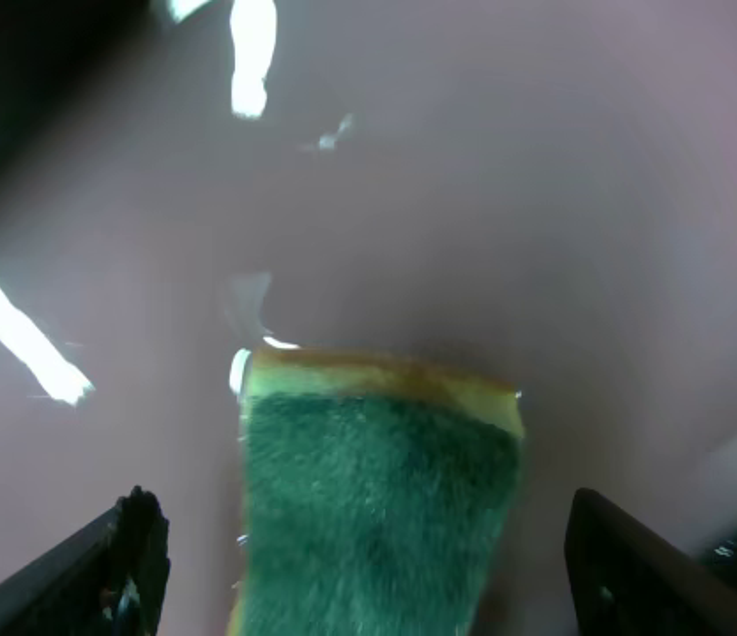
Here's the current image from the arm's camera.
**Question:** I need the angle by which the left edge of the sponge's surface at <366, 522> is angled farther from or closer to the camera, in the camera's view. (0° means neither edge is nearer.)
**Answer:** 3 degrees farther

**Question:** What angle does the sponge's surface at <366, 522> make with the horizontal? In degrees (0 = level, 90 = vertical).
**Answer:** 5 degrees

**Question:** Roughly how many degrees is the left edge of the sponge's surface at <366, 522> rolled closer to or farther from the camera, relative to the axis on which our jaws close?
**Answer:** 3 degrees farther

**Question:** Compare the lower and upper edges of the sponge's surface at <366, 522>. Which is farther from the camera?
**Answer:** lower

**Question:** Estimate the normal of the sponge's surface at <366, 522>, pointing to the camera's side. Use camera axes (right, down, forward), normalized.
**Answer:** (-0.05, 0.16, -0.99)

